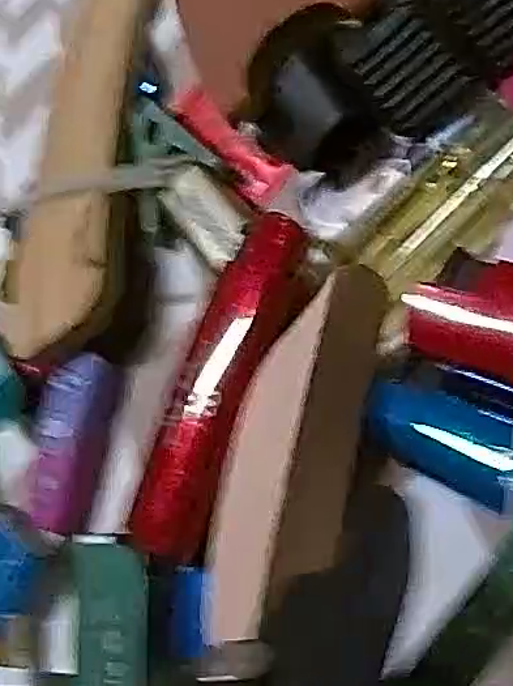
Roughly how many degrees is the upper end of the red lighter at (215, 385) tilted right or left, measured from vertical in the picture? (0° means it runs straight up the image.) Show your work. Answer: Ends: upper (286, 216); lower (154, 558)
Result: Right by 21°
